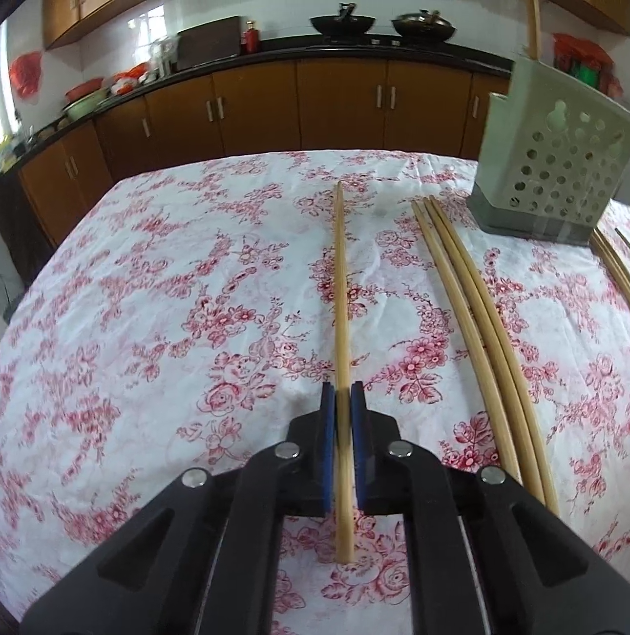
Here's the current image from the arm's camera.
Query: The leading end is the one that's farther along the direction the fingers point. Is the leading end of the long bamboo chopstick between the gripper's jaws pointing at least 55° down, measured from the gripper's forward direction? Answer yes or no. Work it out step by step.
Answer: Ends: upper <338, 181>; lower <346, 562>
Axis, lower to upper (right, down, forward): x=0.04, y=-0.77, z=0.63
Fingers: x=0.08, y=-0.26, z=0.96
Result: No.
